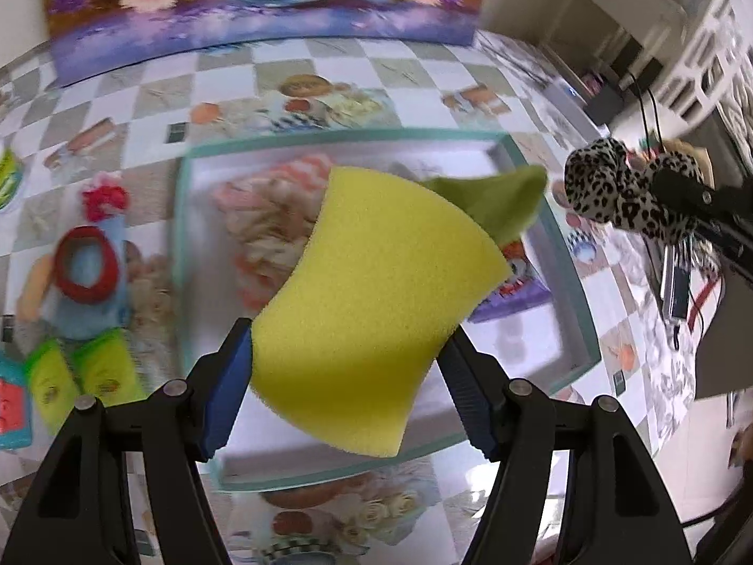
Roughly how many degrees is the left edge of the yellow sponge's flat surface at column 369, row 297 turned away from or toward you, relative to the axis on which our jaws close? 2 degrees away
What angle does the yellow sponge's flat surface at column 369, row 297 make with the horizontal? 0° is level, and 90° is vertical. 15 degrees
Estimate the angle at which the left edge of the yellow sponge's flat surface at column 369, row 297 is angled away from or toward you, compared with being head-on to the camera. 3 degrees toward
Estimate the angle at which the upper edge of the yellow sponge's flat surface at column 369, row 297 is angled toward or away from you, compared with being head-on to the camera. 3 degrees away
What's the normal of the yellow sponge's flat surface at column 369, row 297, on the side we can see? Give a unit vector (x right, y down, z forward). x=0.07, y=-0.11, z=-0.99
